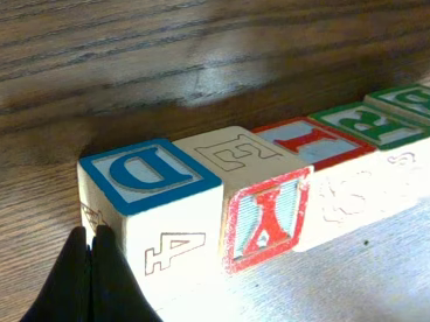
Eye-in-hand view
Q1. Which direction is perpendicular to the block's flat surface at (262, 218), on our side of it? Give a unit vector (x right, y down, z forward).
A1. x=0.61, y=0.41, z=-0.68

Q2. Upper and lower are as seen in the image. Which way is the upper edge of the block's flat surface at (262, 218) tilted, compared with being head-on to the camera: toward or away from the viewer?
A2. toward

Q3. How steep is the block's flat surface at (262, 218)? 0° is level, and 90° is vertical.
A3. 2 degrees

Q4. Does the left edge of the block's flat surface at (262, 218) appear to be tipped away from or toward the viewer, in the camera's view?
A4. toward

